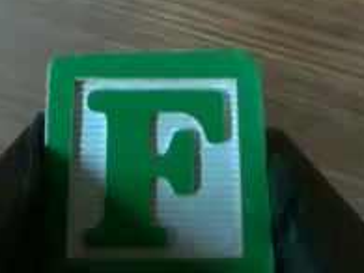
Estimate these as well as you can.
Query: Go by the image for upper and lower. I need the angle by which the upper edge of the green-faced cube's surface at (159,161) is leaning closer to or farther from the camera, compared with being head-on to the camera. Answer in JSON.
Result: {"direction": "closer", "degrees": 3}
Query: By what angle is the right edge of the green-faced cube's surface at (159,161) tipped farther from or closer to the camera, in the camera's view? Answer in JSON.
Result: {"direction": "closer", "degrees": 2}
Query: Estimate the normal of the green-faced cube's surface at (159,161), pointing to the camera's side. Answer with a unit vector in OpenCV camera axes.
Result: x=0.00, y=0.02, z=-1.00
